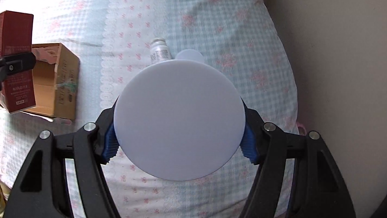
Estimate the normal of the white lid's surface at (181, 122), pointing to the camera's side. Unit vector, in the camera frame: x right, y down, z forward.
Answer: [0.10, 0.13, -0.99]
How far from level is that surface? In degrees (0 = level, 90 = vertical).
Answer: 11°
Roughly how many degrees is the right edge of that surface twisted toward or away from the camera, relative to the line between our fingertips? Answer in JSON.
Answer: {"direction": "none", "degrees": 0}
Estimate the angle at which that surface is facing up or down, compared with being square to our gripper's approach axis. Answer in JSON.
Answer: {"direction": "up", "degrees": 27}
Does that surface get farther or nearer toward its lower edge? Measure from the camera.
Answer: Farther
